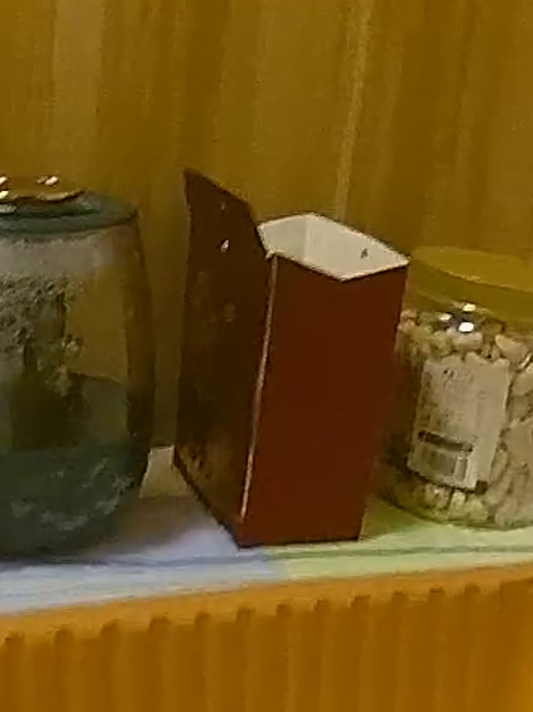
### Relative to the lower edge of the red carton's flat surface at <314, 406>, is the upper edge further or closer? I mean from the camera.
Closer.

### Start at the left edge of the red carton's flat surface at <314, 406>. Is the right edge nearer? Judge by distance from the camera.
No.

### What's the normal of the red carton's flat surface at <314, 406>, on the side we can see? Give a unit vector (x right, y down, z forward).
[0.34, 0.30, -0.89]

